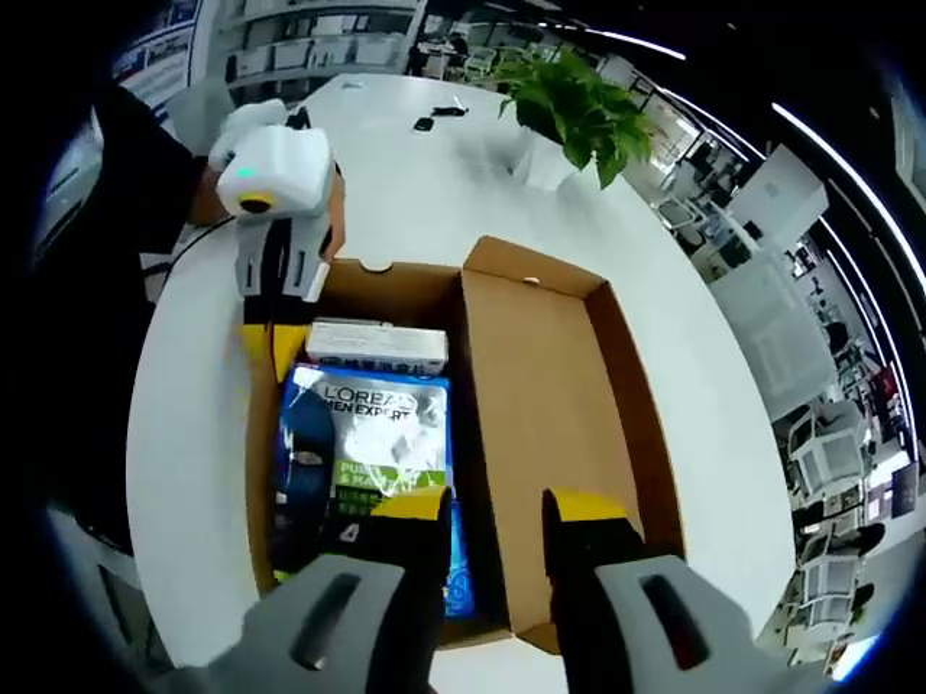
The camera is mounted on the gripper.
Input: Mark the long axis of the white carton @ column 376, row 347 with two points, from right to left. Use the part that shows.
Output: column 448, row 357 and column 305, row 338
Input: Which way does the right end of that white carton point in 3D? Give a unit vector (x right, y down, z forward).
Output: (0.96, 0.13, 0.25)
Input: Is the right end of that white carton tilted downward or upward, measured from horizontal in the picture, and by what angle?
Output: 7 deg downward
